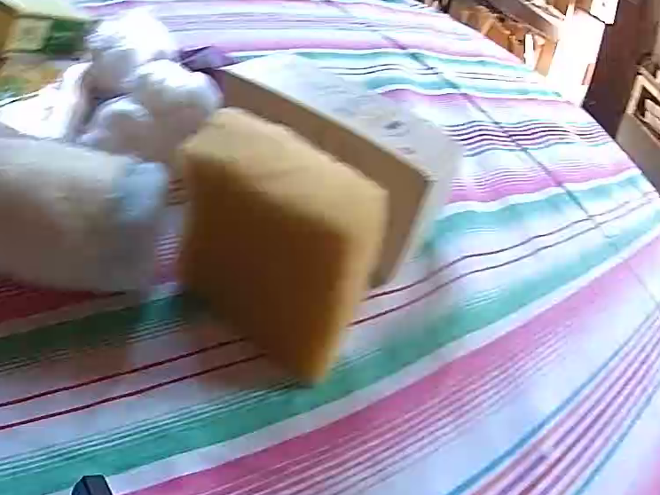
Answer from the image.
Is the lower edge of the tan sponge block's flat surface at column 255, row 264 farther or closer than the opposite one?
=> Farther
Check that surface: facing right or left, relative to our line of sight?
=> Left
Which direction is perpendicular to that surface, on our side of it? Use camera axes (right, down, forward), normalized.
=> x=-0.40, y=0.39, z=-0.83
